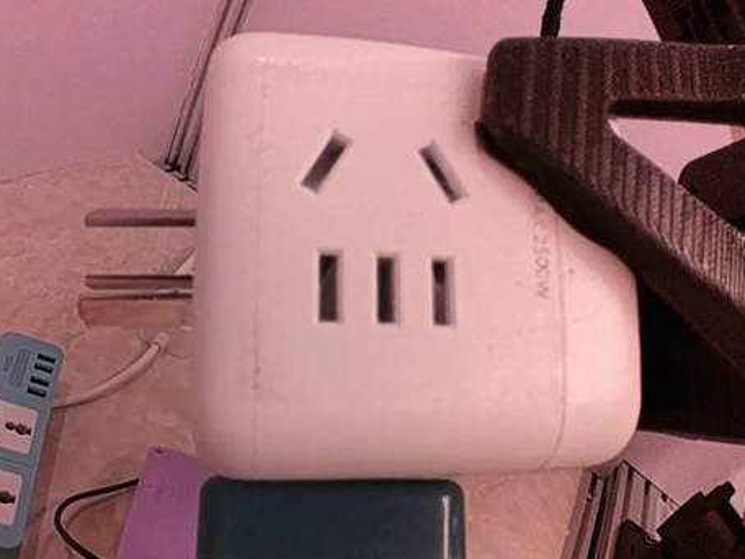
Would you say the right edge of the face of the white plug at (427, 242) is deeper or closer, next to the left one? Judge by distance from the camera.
Deeper.
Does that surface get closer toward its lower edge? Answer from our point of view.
Yes.
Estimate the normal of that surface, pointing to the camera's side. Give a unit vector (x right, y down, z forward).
(0.20, -0.17, -0.97)
